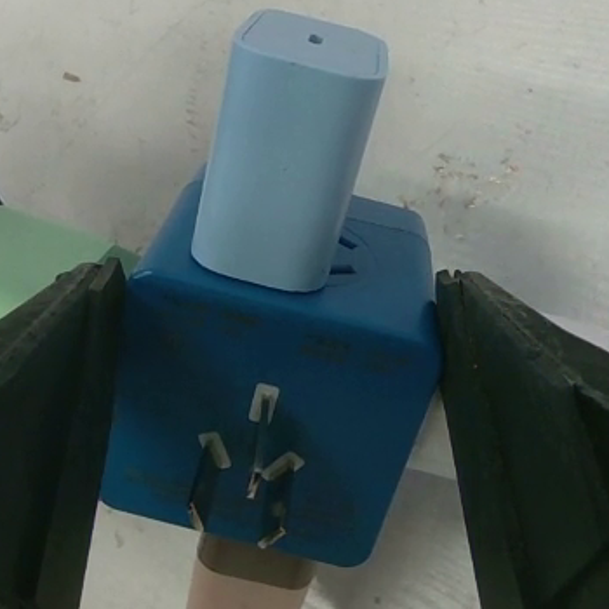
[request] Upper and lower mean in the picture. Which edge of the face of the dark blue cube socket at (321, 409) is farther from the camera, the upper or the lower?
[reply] lower
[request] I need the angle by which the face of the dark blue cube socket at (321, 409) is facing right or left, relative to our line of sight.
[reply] left by 7 deg
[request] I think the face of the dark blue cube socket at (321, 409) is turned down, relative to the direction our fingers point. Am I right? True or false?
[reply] false
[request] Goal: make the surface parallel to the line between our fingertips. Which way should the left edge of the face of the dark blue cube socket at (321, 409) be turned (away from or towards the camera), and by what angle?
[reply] turn it towards the camera by 8 deg
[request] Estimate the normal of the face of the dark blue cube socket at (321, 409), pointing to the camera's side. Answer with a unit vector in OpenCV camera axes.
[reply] [-0.12, 0.52, -0.85]
